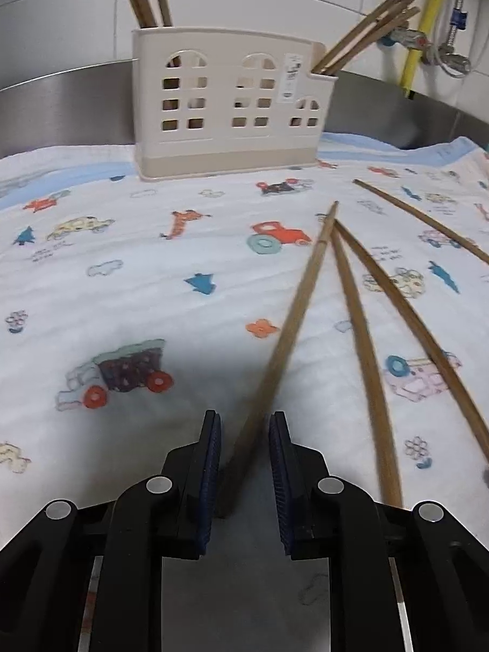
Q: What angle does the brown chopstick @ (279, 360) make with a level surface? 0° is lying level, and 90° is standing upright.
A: 0 degrees
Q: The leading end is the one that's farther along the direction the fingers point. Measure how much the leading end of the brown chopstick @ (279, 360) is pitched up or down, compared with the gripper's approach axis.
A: 34 degrees up
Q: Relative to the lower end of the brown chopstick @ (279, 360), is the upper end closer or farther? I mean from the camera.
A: farther
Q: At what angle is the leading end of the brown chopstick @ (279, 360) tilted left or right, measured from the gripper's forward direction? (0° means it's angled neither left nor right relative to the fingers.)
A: 24 degrees right
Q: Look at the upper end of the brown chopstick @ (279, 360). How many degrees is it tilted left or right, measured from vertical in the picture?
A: 21 degrees right
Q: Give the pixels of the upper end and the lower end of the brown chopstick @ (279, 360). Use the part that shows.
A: (335, 201) and (215, 515)
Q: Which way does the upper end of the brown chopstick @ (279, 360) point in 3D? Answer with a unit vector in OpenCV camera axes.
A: (0.35, -0.68, 0.64)
